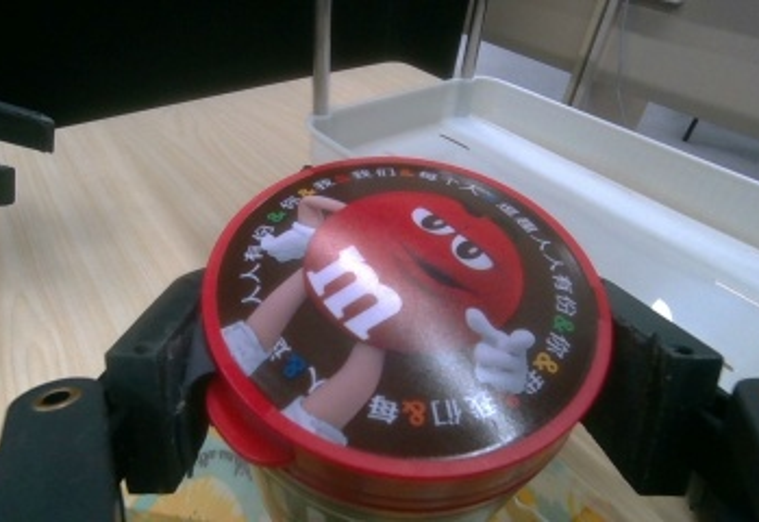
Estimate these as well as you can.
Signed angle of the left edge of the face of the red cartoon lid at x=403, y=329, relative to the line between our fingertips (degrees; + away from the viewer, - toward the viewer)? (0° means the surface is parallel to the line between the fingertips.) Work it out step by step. Normal (right, down, forward): (0.10, -0.67, -0.74)
Line between the fingertips: (1.00, 0.01, 0.09)
Result: -2
